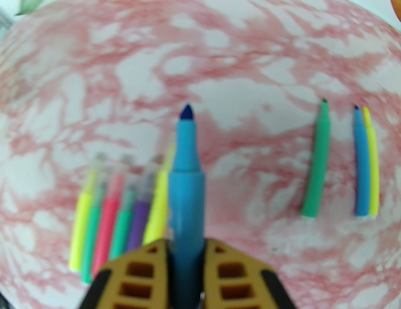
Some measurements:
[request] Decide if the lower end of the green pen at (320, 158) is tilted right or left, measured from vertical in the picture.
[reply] left
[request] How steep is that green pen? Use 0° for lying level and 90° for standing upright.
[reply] 1 deg
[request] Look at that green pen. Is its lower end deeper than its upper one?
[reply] no
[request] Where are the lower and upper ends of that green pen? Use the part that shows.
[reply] (307, 217) and (324, 99)
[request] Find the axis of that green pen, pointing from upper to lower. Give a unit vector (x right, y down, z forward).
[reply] (-0.28, 0.95, -0.16)
